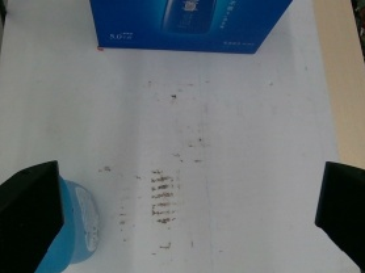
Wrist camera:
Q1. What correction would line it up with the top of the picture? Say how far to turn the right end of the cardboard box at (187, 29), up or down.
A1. turn it up by 2 degrees

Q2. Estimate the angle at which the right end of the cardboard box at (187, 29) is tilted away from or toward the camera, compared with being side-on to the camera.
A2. away from the camera by 7 degrees

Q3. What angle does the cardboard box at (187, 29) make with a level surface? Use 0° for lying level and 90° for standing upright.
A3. 2 degrees

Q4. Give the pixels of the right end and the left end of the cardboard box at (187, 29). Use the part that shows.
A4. (284, 33) and (93, 27)

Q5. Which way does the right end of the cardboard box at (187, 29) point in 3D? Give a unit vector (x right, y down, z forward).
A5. [0.99, 0.01, 0.11]

